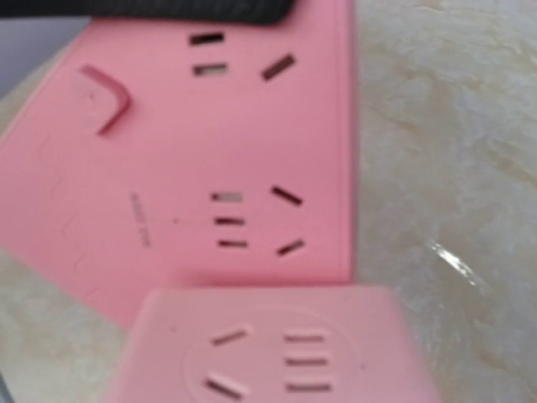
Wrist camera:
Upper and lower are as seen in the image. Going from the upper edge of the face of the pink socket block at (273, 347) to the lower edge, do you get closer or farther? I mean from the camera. closer
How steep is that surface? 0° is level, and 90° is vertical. 36 deg
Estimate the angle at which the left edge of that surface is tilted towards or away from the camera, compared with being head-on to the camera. 0 deg
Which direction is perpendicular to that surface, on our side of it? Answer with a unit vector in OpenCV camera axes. x=-0.01, y=-0.90, z=-0.43
